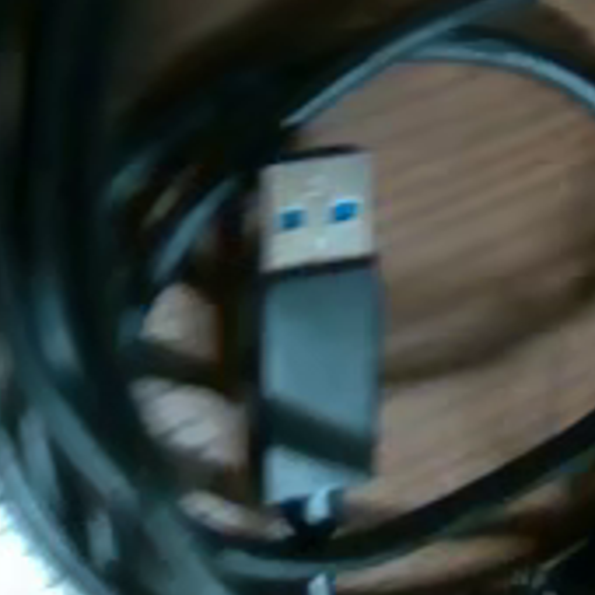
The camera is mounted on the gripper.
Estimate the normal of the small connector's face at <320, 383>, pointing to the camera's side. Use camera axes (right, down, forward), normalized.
[0.42, 0.38, -0.83]
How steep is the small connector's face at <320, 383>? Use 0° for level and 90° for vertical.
4 degrees
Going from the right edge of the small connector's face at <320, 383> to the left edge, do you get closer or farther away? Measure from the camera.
closer
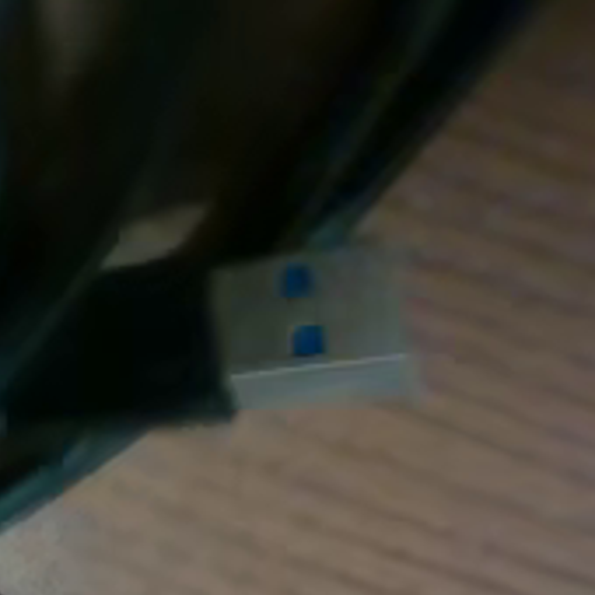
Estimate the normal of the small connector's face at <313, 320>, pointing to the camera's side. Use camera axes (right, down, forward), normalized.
[0.17, -0.40, -0.90]
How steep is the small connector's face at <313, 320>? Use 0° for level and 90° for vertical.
56 degrees
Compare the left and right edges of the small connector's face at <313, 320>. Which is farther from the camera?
the right edge
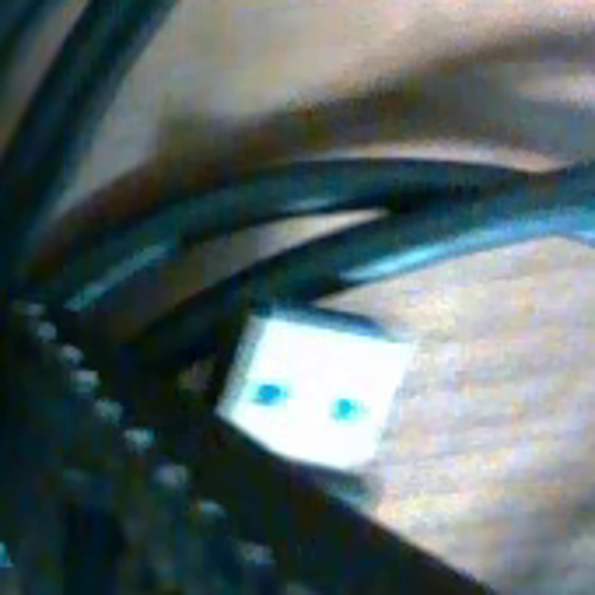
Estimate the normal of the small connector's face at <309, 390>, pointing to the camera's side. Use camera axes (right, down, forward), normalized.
[0.51, 0.48, -0.71]
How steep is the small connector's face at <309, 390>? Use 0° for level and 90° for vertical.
2 degrees
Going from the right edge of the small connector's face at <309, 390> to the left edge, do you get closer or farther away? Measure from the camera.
closer
